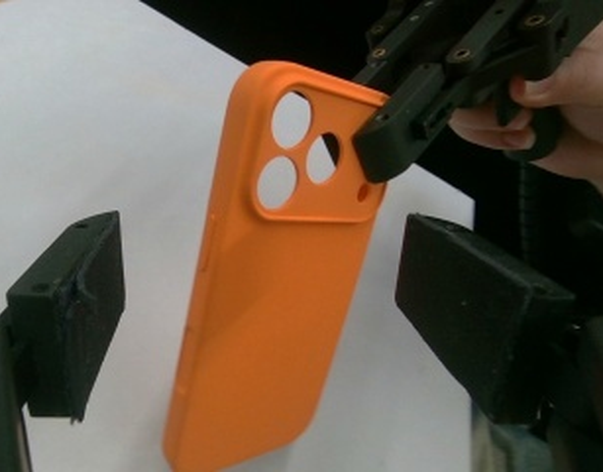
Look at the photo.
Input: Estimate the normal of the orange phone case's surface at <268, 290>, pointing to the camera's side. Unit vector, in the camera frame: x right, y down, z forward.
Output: (0.67, 0.34, -0.66)
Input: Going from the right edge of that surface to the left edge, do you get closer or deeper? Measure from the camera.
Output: Closer.
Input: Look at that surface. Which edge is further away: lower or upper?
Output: Lower.
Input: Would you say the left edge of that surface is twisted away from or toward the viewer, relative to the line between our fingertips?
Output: Toward.
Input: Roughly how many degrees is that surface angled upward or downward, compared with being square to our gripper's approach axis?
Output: Down by 5°.
